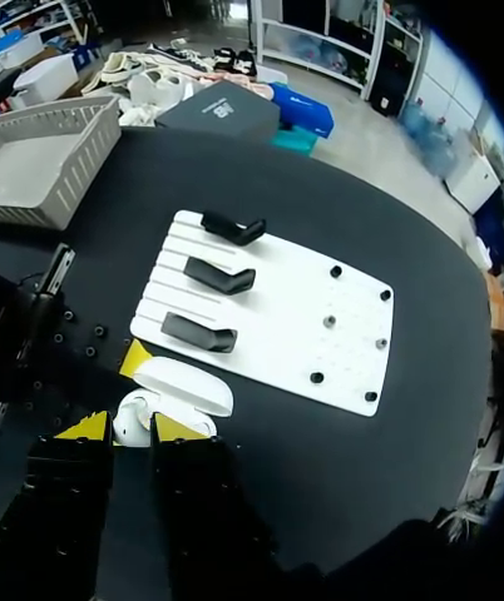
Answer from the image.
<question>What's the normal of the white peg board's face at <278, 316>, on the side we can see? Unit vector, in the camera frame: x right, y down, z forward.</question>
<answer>x=0.19, y=-0.29, z=-0.94</answer>
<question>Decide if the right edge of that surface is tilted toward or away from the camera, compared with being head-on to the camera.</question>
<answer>Away</answer>
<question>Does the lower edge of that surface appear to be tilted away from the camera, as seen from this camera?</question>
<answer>No</answer>
